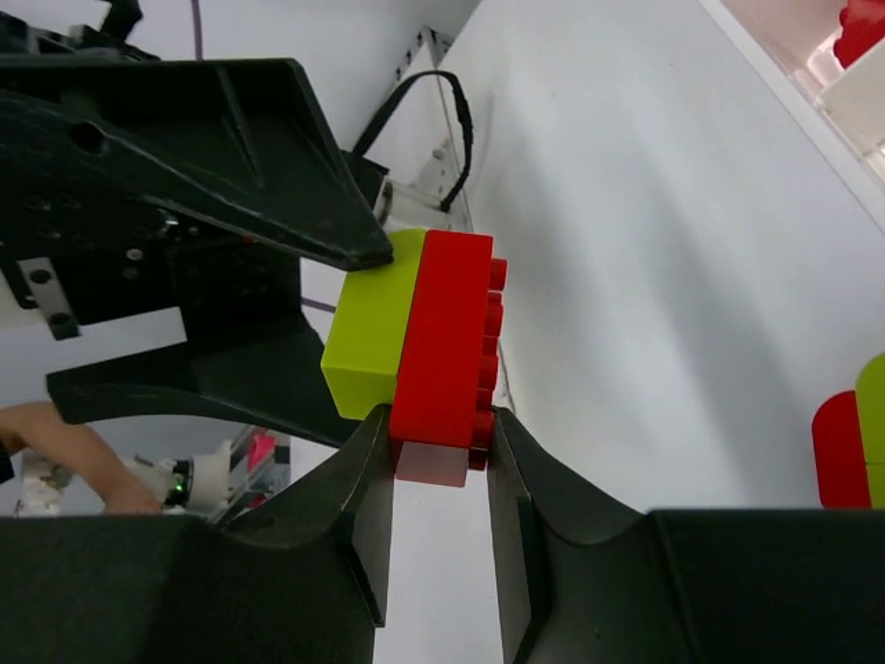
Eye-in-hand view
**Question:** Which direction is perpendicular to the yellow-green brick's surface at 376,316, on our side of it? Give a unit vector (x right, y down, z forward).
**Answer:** (-0.01, -0.48, -0.88)

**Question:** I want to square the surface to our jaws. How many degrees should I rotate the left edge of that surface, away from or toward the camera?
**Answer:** 0 degrees

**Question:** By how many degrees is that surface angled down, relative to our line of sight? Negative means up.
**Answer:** -30

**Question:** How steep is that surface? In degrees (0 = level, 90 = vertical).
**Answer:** 54 degrees

